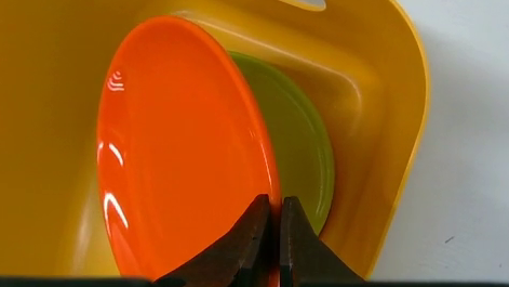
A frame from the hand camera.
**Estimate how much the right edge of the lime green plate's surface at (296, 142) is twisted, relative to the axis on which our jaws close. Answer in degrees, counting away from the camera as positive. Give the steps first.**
Normal (right, down, forward): x=-0.21, y=0.02, z=-0.98
Line between the fingertips: x=1.00, y=0.00, z=-0.10
Result: -7

